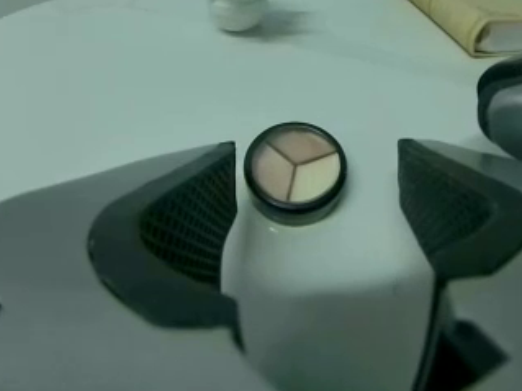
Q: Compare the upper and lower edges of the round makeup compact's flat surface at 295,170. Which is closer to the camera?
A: lower
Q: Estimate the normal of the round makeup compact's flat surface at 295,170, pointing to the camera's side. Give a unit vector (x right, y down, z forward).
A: (-0.10, -0.39, -0.92)
